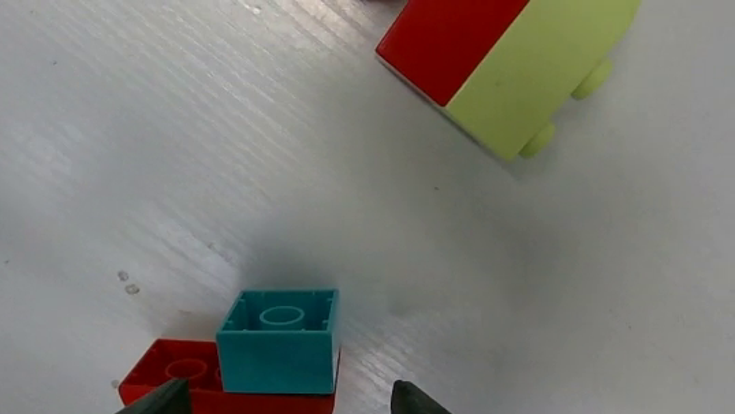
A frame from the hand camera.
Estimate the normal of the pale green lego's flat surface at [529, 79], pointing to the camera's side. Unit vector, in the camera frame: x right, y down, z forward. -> (0.00, 0.23, -0.97)
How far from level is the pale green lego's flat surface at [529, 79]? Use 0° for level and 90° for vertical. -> 1°
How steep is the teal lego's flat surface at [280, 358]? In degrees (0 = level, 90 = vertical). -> 4°
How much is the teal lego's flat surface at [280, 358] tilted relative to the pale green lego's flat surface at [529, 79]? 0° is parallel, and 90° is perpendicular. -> 5°
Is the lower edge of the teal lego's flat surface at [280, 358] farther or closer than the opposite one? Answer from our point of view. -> farther
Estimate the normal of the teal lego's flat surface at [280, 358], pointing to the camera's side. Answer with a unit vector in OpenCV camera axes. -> (-0.04, 0.16, -0.99)
